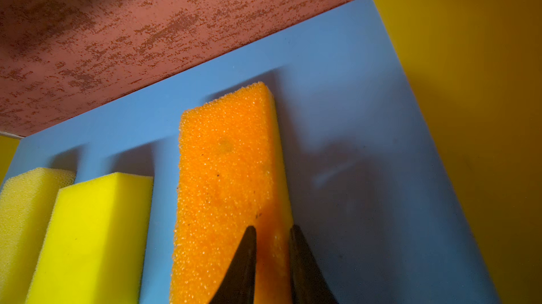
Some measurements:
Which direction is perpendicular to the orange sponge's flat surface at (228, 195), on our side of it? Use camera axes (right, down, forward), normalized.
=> x=-0.38, y=-0.26, z=-0.89
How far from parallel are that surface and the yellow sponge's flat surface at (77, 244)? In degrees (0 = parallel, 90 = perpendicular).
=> 3°
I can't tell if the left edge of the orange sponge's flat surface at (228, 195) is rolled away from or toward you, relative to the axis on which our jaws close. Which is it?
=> Away
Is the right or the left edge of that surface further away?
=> Left
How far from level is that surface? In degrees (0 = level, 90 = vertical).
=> 1°
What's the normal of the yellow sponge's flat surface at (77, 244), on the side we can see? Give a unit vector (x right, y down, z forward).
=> x=-0.34, y=-0.26, z=-0.90
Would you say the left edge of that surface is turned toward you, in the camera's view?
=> No
